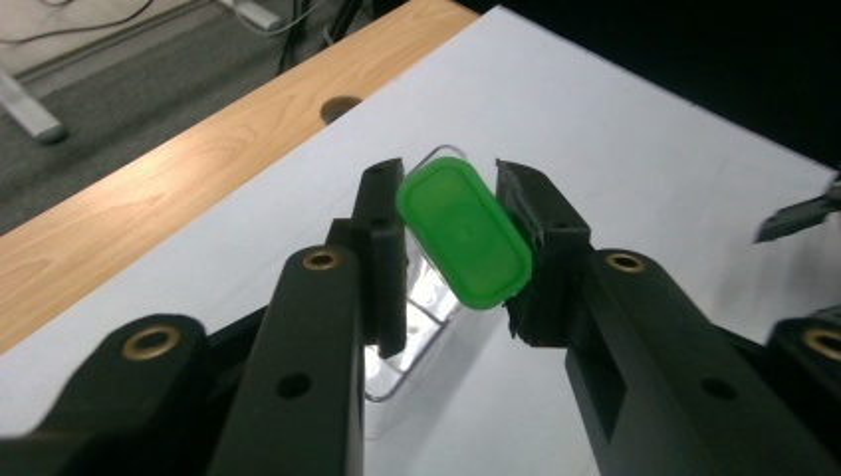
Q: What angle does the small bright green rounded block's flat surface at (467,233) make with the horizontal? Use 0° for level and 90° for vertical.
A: 34°
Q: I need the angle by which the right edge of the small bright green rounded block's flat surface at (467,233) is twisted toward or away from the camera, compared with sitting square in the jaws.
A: 2° toward the camera
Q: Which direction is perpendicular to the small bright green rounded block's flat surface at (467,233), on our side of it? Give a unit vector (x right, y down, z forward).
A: (-0.04, -0.02, -1.00)
